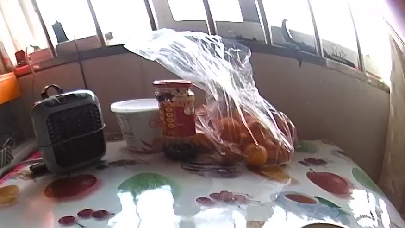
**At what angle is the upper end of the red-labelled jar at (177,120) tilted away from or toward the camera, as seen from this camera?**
13° toward the camera

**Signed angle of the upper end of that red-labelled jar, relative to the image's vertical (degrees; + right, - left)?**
-6

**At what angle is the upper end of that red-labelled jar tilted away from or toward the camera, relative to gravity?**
0°

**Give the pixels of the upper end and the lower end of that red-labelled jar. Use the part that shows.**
(172,79) and (180,161)

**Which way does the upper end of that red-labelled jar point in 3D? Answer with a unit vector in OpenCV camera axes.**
[0.00, -0.98, -0.20]

